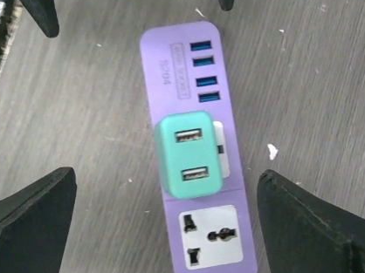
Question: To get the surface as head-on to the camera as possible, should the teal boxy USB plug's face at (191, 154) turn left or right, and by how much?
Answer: Turn it left by 7 degrees.

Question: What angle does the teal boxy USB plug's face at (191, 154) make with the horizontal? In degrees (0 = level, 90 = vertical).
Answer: 3 degrees.

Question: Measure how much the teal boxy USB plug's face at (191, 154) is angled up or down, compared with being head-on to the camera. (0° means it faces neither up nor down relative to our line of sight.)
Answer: Up by 2 degrees.

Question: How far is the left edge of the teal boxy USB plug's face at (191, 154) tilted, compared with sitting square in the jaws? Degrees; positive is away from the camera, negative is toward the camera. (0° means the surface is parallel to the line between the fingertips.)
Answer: -4

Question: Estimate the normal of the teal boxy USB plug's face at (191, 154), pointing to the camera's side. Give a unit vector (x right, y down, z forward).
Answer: (0.10, -0.08, -0.99)

